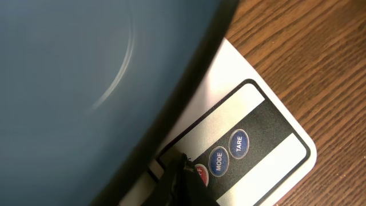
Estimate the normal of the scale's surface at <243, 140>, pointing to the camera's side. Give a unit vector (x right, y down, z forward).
[0.04, -0.07, -1.00]

